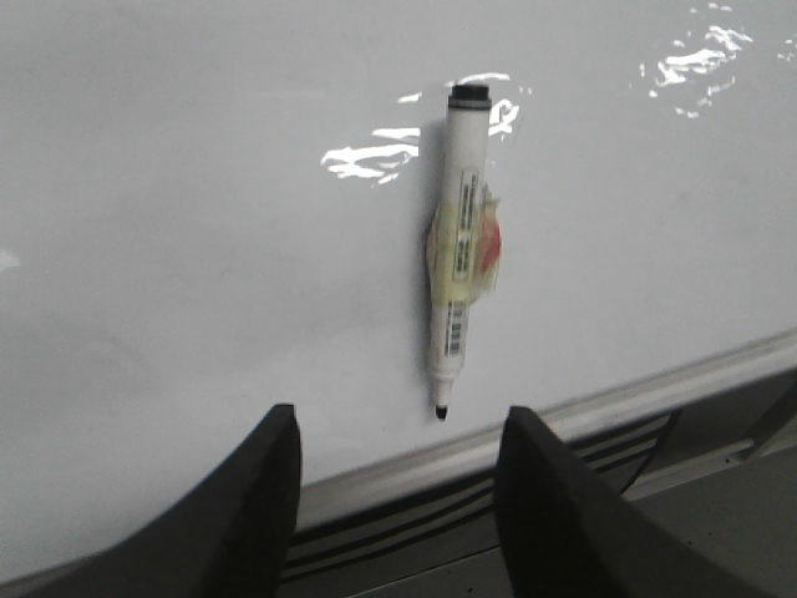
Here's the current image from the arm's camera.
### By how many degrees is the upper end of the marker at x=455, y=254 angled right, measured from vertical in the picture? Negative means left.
6

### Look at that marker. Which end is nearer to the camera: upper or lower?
upper

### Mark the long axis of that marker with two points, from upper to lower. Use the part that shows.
x=472, y=84 and x=439, y=419

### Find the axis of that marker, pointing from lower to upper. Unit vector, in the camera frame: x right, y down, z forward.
x=0.05, y=-0.90, z=-0.43

